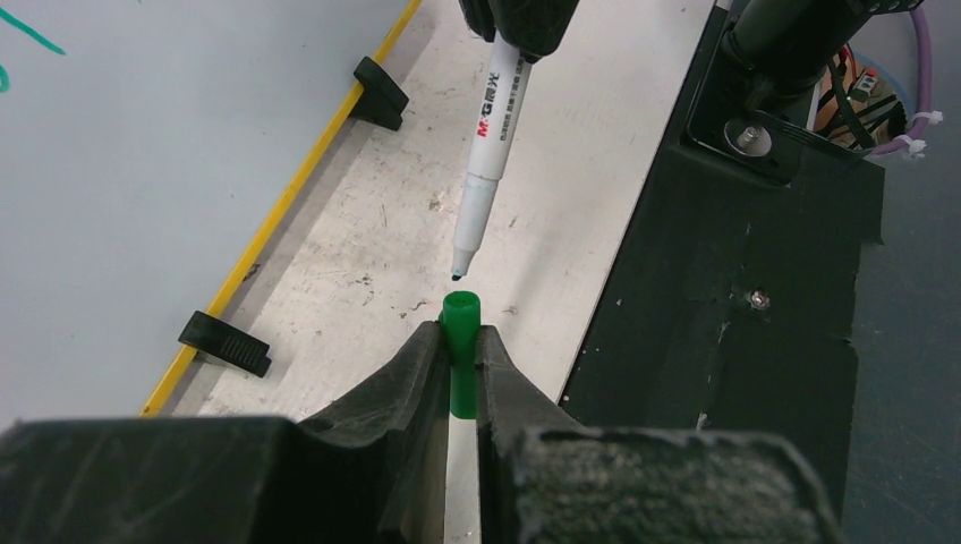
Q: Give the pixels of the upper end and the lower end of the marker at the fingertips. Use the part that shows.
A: (517,39) and (458,281)
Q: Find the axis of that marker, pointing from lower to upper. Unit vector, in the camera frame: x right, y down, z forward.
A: (0.23, -0.87, -0.44)
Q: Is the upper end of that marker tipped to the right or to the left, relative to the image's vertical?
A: right
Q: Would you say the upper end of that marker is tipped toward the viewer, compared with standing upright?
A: no
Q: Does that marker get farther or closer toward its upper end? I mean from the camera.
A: closer
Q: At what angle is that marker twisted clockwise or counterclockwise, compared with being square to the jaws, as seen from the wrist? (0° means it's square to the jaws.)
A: 14 degrees CW
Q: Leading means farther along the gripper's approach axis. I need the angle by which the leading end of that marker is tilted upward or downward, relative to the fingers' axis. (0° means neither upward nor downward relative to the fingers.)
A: 66 degrees up
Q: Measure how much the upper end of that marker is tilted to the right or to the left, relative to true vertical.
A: 2 degrees right
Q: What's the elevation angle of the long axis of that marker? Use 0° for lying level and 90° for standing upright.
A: 52 degrees
